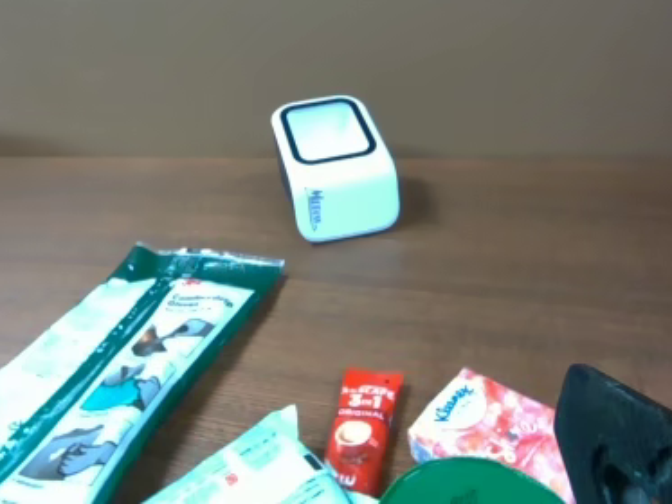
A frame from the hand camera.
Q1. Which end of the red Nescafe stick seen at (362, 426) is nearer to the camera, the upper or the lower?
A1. the lower end

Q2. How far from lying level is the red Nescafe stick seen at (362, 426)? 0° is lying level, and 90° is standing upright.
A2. 3 degrees

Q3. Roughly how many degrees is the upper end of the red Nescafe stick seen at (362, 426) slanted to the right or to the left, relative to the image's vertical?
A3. 11 degrees to the right

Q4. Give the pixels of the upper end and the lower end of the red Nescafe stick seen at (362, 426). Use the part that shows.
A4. (373, 367) and (350, 489)

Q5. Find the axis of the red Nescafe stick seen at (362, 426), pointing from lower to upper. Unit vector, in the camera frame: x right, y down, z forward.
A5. [0.18, -0.50, 0.85]

